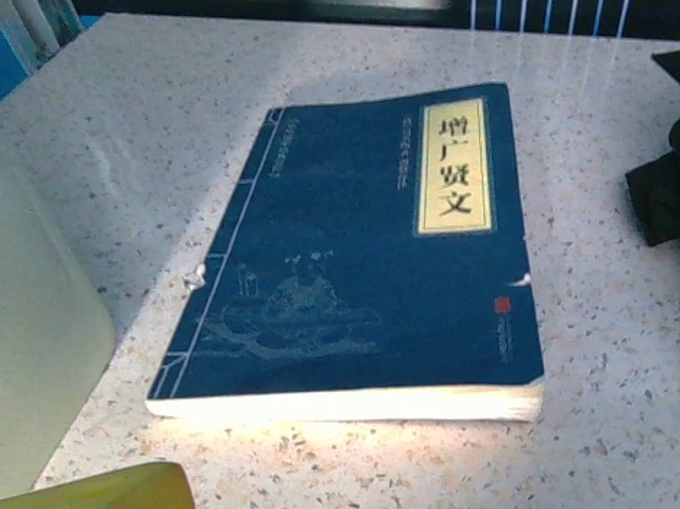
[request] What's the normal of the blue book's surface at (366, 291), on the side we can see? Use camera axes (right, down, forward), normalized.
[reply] (-0.20, -0.71, -0.67)
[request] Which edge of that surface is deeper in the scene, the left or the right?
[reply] Left.
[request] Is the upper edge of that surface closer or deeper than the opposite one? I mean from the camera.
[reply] Deeper.
